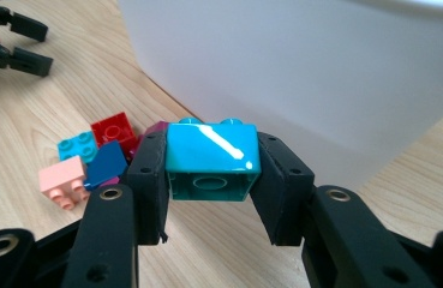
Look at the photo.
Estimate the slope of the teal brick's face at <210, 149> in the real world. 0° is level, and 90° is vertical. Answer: 7°
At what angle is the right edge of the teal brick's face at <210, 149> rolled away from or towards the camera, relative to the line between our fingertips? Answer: 4° towards
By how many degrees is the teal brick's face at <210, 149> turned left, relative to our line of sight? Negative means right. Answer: -1
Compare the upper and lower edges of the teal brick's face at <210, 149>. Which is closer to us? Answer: lower
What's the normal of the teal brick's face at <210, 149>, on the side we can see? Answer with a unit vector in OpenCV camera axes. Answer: [0.05, -0.47, -0.88]
